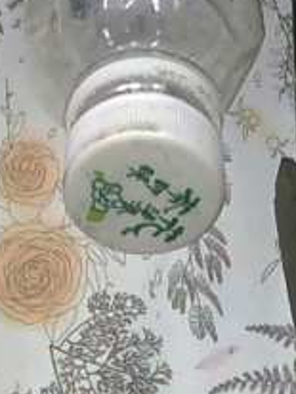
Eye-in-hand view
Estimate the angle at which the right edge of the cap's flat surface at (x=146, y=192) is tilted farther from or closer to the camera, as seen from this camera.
1° closer to the camera
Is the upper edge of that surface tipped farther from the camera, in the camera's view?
no
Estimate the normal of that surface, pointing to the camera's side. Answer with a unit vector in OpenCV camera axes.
x=-0.02, y=0.61, z=-0.79
